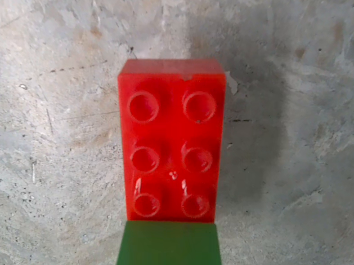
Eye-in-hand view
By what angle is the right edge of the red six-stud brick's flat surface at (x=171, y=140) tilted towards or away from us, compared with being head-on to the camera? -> 1° away from us.
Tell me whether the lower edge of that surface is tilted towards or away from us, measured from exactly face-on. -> Away from us.
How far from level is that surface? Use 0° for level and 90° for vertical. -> 7°.
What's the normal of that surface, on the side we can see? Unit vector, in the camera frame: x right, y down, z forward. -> [0.03, 0.31, -0.95]
